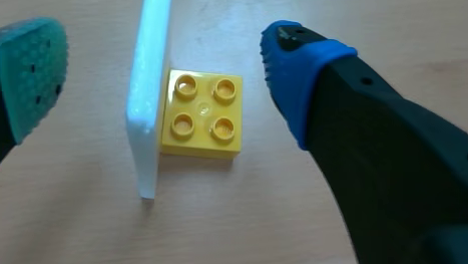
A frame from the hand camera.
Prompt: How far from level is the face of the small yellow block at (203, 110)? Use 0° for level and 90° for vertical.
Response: 4 degrees

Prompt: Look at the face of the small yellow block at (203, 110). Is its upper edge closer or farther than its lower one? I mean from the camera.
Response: farther

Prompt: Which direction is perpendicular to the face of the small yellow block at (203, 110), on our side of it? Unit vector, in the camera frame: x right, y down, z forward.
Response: (0.12, -0.16, -0.98)

